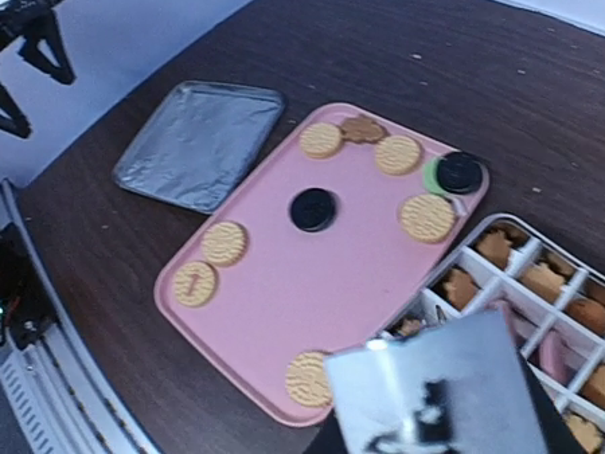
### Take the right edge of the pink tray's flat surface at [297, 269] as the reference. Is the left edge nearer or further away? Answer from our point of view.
Further away

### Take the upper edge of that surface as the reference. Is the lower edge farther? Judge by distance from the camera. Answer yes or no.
No

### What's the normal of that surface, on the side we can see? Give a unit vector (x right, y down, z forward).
x=-0.29, y=-0.51, z=-0.81

